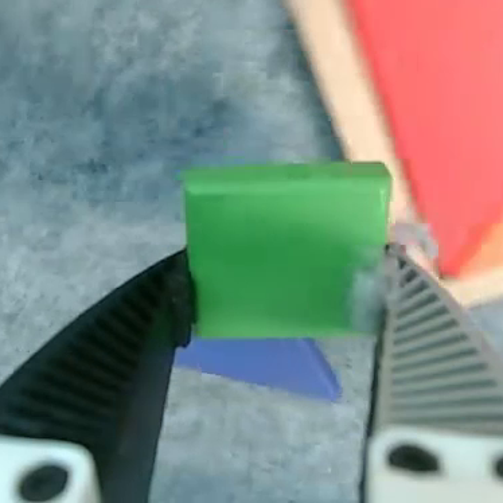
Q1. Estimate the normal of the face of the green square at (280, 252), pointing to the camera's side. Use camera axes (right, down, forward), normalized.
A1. (-0.02, 0.48, -0.88)

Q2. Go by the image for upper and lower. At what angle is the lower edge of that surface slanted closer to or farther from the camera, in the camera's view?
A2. farther by 29 degrees

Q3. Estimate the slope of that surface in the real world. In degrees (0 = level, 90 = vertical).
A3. 6 degrees

